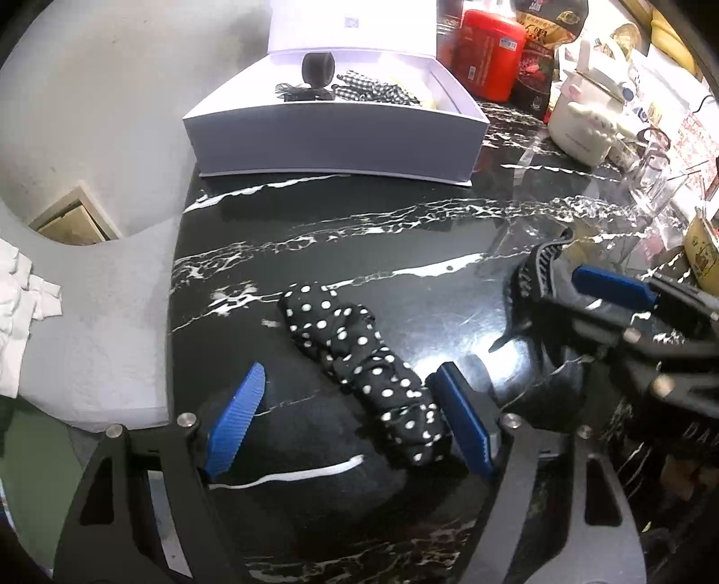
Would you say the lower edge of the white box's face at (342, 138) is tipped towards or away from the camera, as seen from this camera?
Away from the camera
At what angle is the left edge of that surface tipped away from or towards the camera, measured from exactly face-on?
Away from the camera by 6 degrees
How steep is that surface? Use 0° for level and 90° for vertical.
89 degrees
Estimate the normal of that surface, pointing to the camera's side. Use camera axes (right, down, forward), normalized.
[-0.05, 0.86, -0.51]
